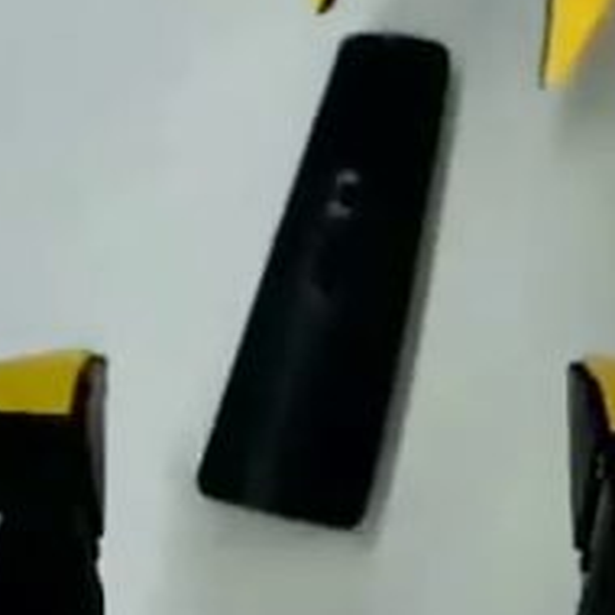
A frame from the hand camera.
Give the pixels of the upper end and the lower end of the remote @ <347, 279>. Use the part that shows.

<404, 34> and <284, 519>

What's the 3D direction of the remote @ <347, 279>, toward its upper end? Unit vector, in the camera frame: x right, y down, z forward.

(0.24, -0.89, 0.39)

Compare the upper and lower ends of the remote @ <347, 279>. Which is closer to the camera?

The lower end

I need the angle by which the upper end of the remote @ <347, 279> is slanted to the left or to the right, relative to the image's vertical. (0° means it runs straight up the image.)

14 deg to the right

